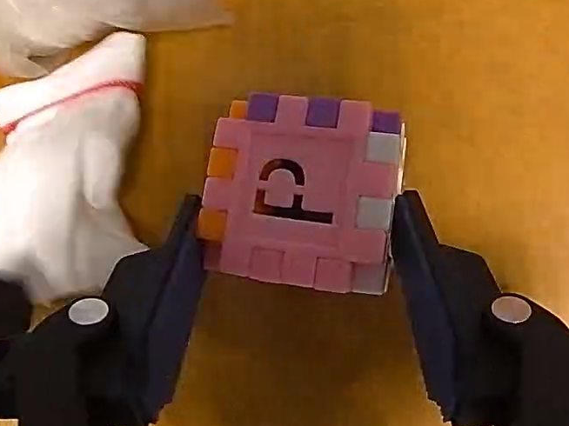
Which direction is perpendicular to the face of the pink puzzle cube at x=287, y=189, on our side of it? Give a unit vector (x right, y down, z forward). x=-0.14, y=-0.13, z=-0.98
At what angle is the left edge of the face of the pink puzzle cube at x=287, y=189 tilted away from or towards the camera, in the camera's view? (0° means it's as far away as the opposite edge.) 8° away from the camera
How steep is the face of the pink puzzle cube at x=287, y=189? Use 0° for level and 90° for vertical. 10°
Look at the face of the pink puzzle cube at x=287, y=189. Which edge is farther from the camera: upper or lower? the upper edge
